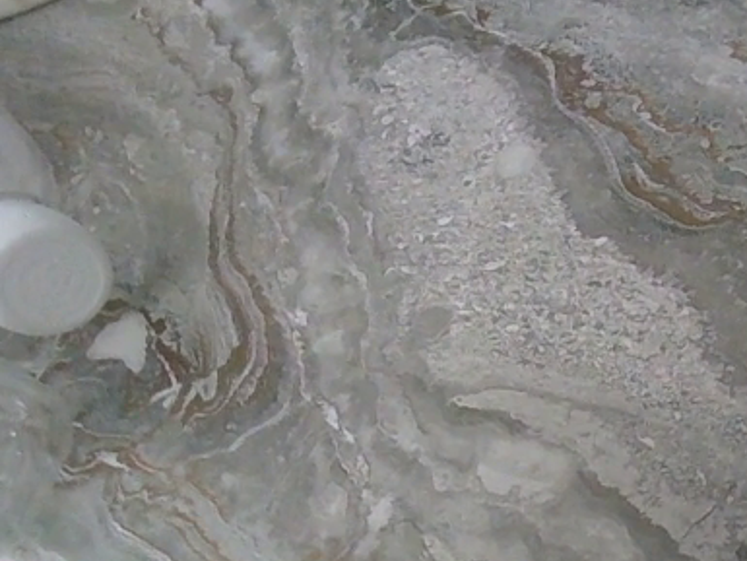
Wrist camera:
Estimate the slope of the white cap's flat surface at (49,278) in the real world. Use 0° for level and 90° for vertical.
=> 86°
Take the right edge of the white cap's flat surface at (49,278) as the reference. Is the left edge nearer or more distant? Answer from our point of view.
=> nearer
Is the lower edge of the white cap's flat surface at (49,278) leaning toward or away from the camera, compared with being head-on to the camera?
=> away
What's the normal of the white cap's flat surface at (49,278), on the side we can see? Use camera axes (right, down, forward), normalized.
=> [0.64, 0.32, -0.70]
